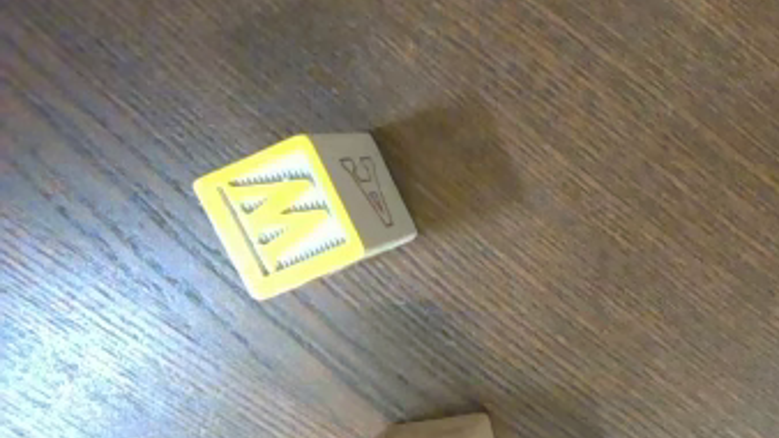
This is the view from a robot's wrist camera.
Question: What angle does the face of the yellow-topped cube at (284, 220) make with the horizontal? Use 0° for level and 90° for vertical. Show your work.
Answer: Normal (right, down, forward): [-0.42, 0.11, -0.90]
Up: [-0.41, 0.12, -0.90]
Result: 1 degree

